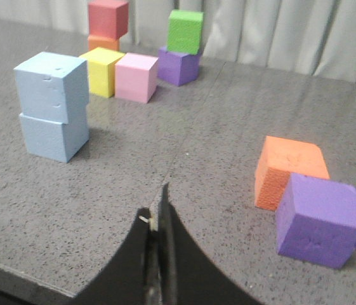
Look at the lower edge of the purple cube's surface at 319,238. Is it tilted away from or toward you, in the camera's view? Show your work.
Normal (right, down, forward): x=-0.22, y=0.55, z=-0.80
Result: Away

